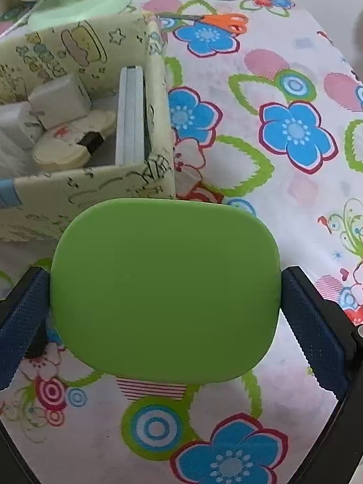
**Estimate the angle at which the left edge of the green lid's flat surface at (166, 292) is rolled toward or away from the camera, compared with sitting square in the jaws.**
2° away from the camera.

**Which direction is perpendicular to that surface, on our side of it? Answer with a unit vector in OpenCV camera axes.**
[0.02, -0.05, -1.00]

